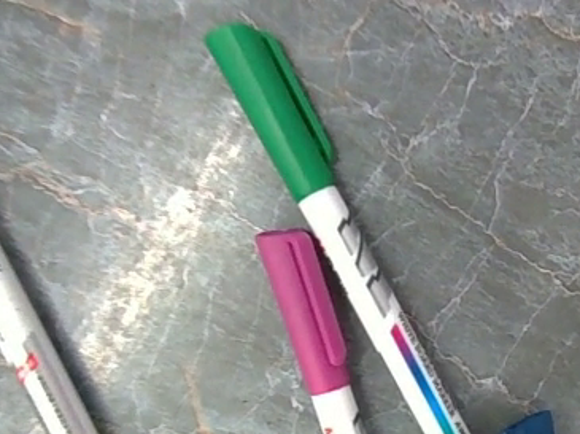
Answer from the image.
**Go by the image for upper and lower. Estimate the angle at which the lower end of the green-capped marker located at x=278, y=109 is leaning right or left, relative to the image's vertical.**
Right by 29 deg.

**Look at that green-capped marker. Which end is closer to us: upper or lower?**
Lower.

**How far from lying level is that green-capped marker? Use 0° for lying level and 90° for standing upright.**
1 deg.

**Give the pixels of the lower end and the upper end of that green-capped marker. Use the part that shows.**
x=322, y=190 and x=230, y=20

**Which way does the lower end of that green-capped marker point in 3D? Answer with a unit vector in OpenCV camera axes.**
[0.47, 0.87, -0.13]

